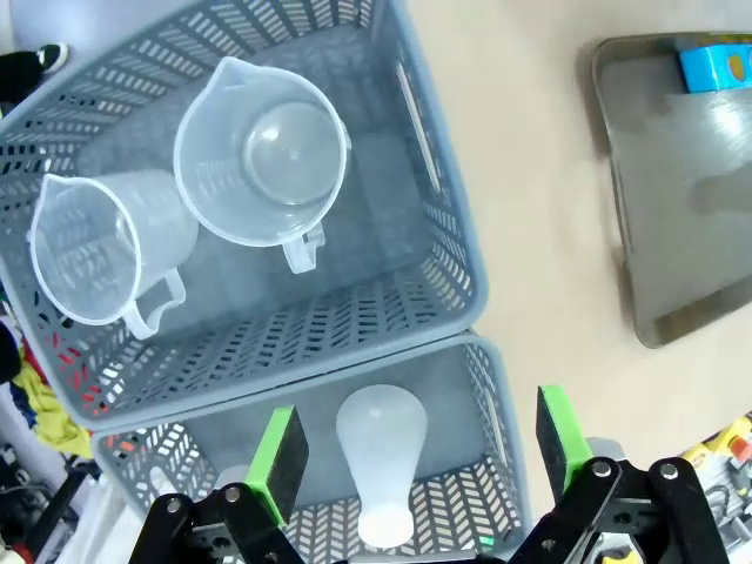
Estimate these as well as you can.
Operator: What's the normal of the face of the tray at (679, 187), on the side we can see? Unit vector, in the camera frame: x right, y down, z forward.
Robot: (0.01, 0.30, -0.95)
